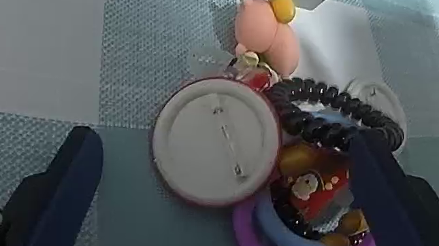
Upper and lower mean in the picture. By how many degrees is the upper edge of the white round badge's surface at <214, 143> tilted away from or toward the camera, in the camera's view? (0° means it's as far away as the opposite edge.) Away by 6°
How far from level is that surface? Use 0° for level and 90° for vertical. 30°
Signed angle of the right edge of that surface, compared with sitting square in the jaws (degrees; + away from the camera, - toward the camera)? -2
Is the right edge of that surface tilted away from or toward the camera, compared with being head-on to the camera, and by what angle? Toward by 2°
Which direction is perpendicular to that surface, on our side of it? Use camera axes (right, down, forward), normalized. [-0.03, -0.16, -0.99]
